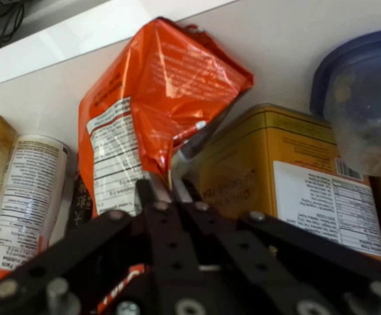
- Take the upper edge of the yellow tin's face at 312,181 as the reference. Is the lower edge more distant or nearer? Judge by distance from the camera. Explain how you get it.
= Normal (right, down, forward): x=0.41, y=-0.37, z=-0.83
Result: Nearer
